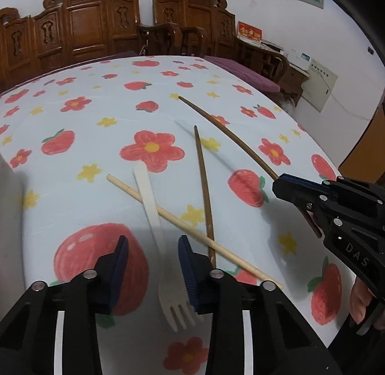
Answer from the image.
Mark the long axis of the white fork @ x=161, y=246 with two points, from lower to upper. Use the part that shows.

x=184, y=329 and x=138, y=161

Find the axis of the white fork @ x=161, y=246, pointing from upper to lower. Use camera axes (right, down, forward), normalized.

x=0.34, y=0.80, z=-0.50

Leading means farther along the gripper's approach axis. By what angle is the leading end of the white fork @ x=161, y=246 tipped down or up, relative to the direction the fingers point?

42° up

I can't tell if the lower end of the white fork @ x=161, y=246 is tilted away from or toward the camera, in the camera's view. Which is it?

toward

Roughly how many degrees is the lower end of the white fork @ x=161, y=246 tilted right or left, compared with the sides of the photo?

15° right

